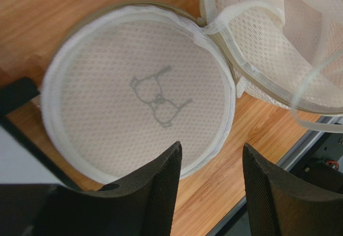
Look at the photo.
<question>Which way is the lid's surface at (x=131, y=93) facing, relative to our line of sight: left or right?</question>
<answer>Right.</answer>
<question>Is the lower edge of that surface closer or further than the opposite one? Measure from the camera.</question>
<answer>Further.</answer>
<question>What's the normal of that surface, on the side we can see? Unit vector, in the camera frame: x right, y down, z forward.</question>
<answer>x=0.32, y=0.28, z=-0.91</answer>
